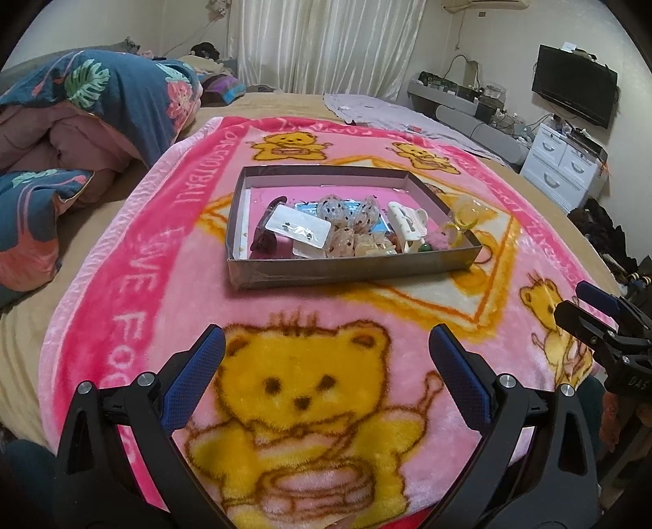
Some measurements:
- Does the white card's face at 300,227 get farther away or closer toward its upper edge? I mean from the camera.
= farther away
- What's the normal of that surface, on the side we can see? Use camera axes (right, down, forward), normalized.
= x=0.22, y=-0.52, z=-0.83
